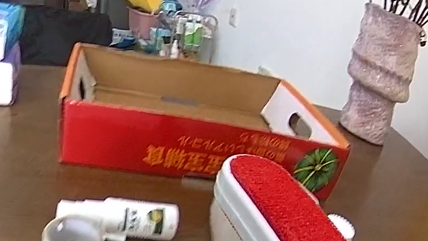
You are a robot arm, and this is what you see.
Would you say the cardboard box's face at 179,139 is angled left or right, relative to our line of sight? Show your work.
Normal (right, down, forward): x=0.21, y=0.45, z=-0.87
Result: Right

